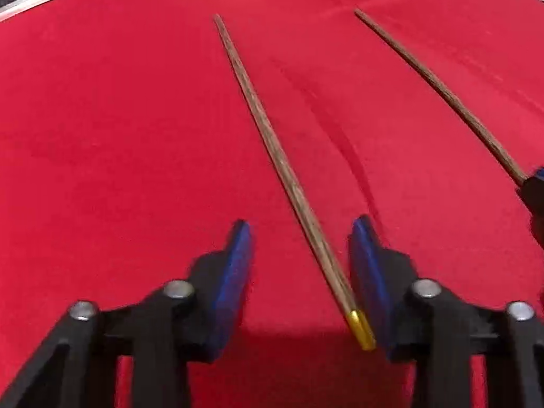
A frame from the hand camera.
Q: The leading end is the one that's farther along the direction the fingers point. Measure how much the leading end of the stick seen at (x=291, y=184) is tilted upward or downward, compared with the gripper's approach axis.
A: 35° upward
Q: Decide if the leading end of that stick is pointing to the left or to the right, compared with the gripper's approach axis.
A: to the left
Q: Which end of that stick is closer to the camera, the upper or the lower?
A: the lower end
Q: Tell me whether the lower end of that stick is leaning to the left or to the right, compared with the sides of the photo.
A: to the right
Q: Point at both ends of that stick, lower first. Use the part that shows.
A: (x=371, y=350) and (x=215, y=15)
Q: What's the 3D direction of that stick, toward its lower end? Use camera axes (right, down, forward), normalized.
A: x=0.33, y=0.81, z=-0.48
